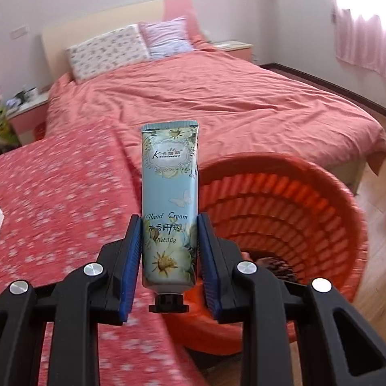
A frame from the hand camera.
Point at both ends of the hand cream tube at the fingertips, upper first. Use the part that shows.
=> (170,120) and (169,312)
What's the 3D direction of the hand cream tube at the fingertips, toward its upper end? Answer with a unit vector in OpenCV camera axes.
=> x=-0.04, y=-0.91, z=0.40
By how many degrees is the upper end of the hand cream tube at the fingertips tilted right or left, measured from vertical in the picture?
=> 0°.
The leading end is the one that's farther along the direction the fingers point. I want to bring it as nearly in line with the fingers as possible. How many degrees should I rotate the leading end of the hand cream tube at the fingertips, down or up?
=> Turn it down by 44°.
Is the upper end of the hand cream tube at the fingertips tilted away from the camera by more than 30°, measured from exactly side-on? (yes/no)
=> No.
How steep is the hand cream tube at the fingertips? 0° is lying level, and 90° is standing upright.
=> 22°.
